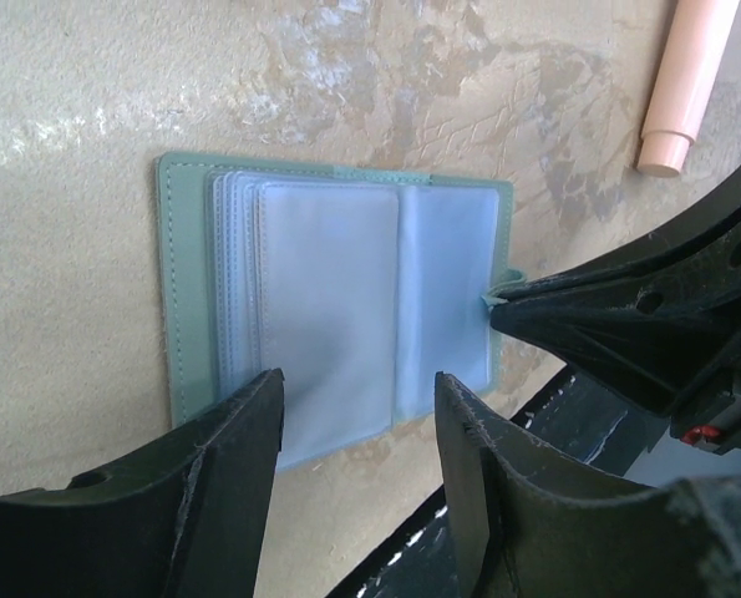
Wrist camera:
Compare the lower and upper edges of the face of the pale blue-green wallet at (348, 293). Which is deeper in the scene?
The lower edge
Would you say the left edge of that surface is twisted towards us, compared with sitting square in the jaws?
Yes
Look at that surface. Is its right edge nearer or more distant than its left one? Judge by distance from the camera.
More distant
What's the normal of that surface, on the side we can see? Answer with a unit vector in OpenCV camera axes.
x=0.61, y=0.16, z=-0.78
